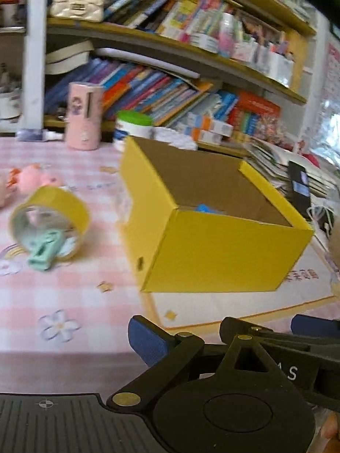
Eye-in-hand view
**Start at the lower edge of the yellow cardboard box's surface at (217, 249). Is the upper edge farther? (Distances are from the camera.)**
No

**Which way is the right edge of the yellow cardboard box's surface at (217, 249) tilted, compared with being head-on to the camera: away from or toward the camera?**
Away from the camera

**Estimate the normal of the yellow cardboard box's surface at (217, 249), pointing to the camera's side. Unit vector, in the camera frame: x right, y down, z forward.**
x=0.29, y=0.61, z=-0.74

